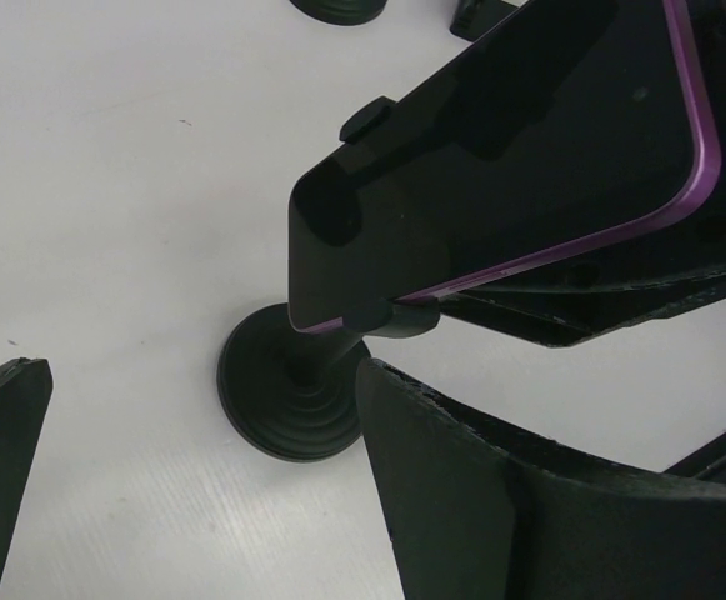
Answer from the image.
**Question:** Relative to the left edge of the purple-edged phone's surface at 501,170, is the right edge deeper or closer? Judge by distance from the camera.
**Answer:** Closer

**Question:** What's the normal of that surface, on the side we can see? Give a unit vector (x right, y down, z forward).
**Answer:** (-0.74, -0.07, -0.67)

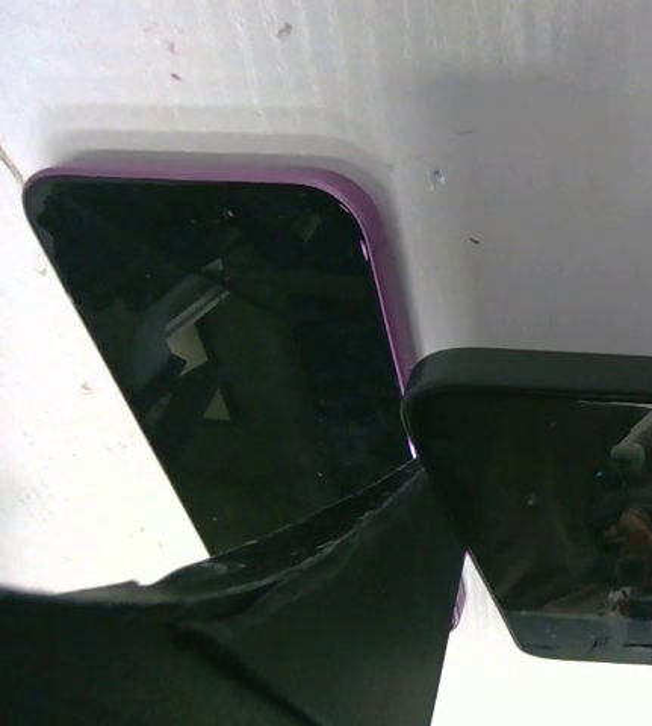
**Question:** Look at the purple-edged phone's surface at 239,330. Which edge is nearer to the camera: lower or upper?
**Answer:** The upper edge

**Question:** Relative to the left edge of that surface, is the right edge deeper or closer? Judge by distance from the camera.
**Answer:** Closer

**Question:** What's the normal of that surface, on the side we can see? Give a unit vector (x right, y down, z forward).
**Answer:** (-0.40, 0.54, -0.74)

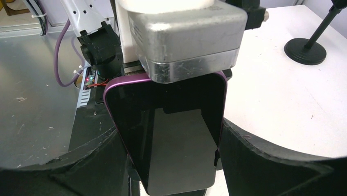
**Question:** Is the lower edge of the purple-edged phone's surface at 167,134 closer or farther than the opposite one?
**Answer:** Farther

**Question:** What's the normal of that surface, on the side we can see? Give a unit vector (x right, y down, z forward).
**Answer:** (0.12, 0.52, -0.85)

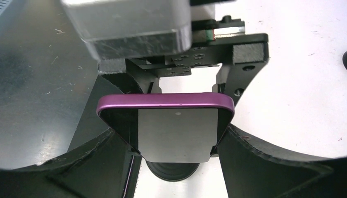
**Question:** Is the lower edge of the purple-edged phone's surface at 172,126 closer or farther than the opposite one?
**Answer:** Farther

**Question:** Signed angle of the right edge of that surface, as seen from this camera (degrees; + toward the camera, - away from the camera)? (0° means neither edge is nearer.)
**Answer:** -2

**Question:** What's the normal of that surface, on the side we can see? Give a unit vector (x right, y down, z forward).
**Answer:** (0.02, 0.82, -0.58)

